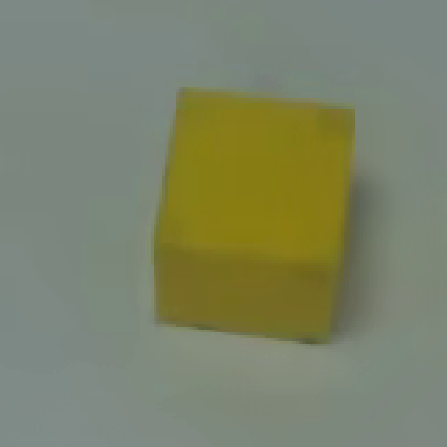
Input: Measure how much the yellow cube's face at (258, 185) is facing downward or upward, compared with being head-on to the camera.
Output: 32° upward
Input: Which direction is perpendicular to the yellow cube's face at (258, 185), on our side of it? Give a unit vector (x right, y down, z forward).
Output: (0.01, -0.51, -0.86)
